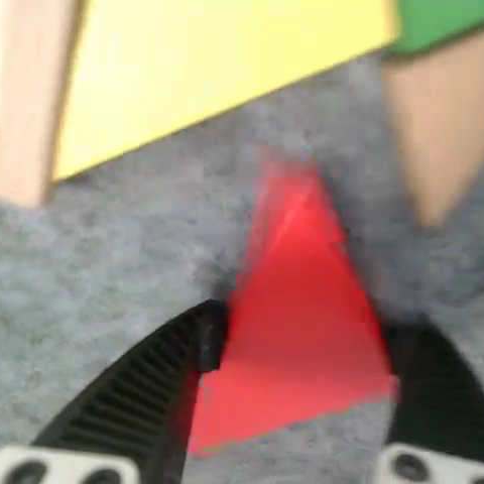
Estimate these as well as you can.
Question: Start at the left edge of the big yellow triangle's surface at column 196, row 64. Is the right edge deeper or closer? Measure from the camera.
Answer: Closer.

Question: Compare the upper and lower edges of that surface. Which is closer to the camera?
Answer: Upper.

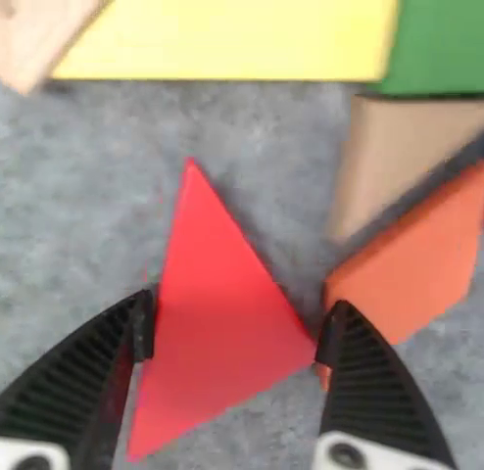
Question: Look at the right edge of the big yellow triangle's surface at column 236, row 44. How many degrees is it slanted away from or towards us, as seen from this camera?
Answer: 8° away.

